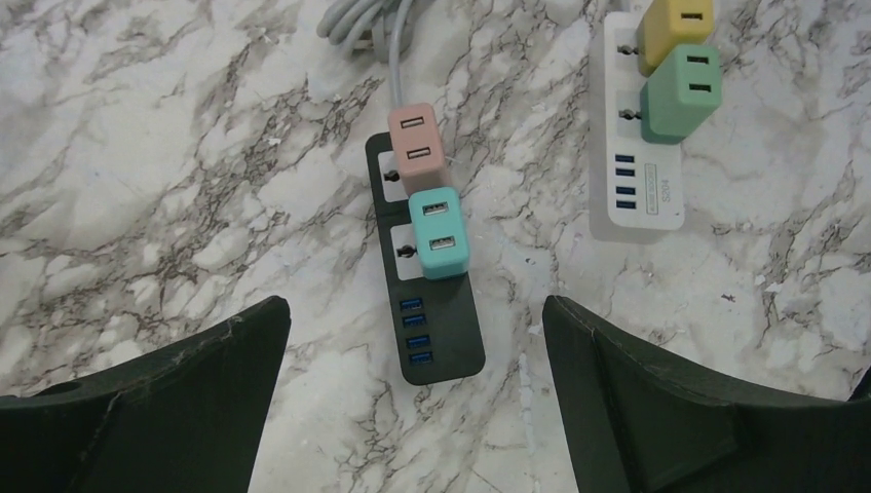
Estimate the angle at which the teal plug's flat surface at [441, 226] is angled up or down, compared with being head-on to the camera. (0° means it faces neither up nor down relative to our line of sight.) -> 15° up.
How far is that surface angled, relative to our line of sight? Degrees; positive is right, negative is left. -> 0
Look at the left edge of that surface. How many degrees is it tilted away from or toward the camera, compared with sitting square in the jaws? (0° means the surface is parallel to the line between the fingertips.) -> 1° away.
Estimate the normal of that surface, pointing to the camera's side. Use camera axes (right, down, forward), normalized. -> x=-0.02, y=-0.21, z=-0.98
